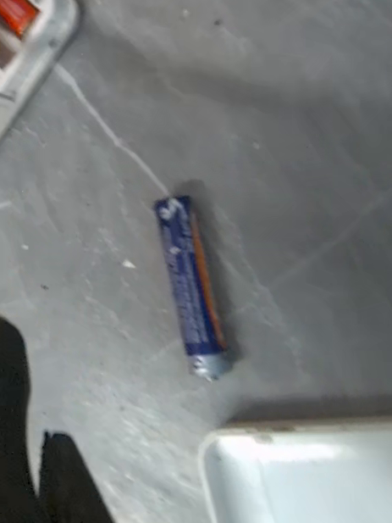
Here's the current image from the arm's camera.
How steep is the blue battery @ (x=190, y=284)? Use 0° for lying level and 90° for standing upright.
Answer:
2°
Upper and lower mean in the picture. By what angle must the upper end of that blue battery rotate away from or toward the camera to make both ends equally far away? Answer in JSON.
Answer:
{"turn": "toward", "degrees": 2}
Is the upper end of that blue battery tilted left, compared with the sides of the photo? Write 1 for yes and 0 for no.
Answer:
1
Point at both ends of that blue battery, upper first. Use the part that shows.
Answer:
(x=171, y=196) and (x=211, y=379)
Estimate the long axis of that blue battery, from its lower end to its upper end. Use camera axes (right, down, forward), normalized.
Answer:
[-0.19, -0.98, 0.07]
